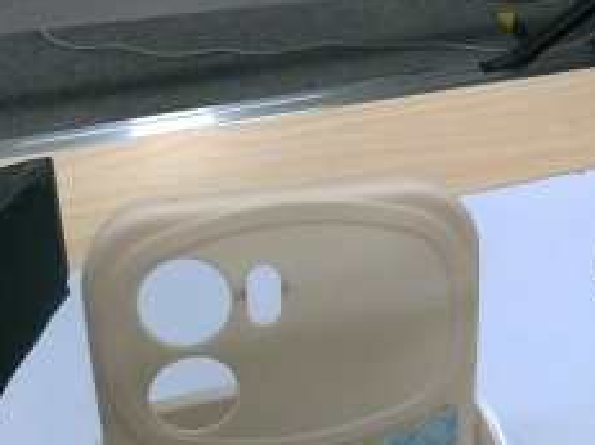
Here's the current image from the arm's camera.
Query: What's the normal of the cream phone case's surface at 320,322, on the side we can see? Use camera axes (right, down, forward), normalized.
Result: x=0.14, y=0.35, z=-0.93
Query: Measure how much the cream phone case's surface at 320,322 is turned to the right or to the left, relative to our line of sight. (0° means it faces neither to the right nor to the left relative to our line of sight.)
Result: 11° right
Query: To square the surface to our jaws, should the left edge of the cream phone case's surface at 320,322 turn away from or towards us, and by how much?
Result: turn it 7° away from us
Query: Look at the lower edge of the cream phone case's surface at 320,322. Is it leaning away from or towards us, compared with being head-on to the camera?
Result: away
